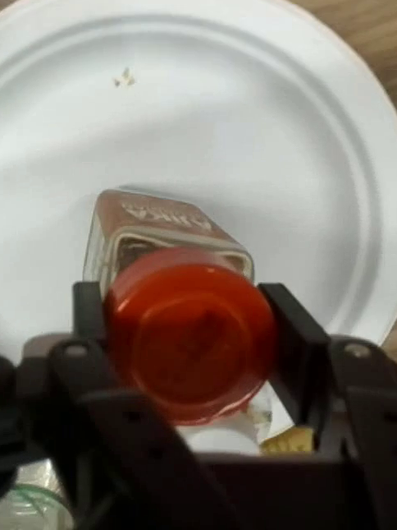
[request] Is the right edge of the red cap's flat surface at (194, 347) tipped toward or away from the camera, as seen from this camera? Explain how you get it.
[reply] Normal (right, down, forward): x=0.19, y=0.27, z=-0.94
Result: away
